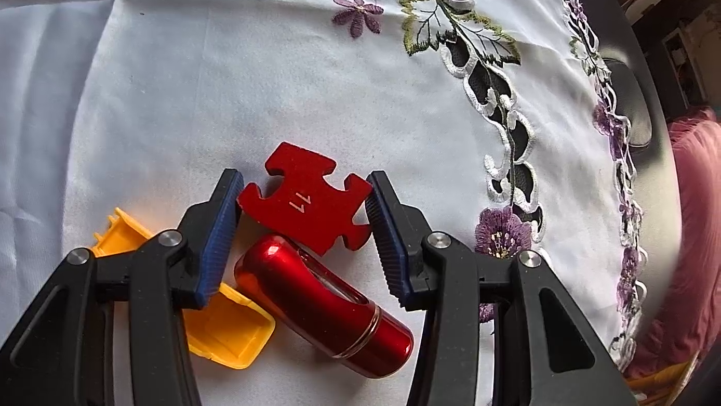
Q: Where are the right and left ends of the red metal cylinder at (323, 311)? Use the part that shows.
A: (403, 363) and (247, 250)
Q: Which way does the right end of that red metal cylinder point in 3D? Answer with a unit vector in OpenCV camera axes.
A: (0.77, 0.63, 0.10)
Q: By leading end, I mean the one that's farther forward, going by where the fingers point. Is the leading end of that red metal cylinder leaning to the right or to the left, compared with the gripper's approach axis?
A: to the left
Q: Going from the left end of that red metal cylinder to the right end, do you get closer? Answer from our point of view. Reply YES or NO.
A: NO
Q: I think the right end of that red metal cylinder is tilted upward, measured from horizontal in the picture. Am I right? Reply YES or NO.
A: NO
